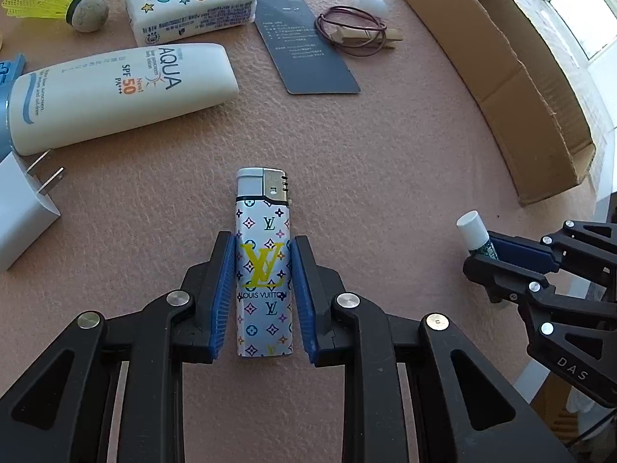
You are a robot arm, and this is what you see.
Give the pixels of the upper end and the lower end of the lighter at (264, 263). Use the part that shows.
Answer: (262, 167) and (266, 357)
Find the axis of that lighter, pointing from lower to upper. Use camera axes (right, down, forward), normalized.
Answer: (-0.05, -0.99, 0.10)
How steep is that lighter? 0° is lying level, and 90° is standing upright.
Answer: 2 deg.
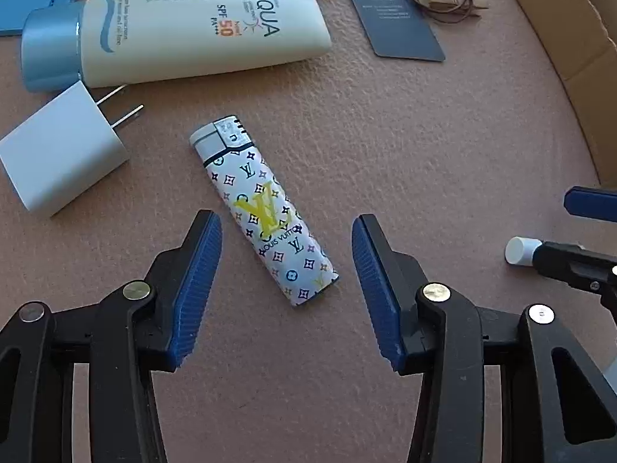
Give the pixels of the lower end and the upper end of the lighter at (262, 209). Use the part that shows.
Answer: (314, 296) and (214, 119)
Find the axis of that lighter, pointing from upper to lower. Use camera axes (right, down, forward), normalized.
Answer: (0.50, 0.86, 0.07)
